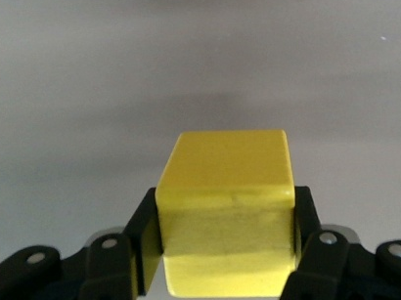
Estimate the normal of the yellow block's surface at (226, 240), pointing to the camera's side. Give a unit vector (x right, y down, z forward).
(-0.15, 0.44, -0.89)
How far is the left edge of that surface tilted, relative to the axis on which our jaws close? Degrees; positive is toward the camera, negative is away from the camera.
-2
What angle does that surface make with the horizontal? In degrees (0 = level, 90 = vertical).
6°.
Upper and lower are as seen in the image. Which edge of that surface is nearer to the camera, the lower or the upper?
Upper.
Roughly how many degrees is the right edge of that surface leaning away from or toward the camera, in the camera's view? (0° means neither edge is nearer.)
Toward by 6°.
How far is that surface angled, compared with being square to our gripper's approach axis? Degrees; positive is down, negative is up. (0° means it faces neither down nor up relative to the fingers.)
7
